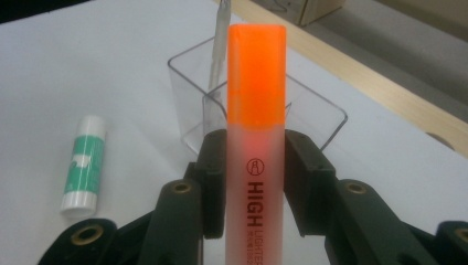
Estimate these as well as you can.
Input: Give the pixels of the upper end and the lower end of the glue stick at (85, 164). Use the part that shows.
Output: (92, 115) and (78, 217)
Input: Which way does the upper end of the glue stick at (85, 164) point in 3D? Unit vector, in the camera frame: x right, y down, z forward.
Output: [-0.22, -0.81, 0.55]
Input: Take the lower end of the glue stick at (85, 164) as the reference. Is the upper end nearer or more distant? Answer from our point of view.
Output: more distant
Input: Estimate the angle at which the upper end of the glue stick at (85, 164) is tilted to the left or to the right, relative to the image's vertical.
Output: 8° right
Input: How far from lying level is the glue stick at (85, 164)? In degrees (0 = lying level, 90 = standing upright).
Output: 1°
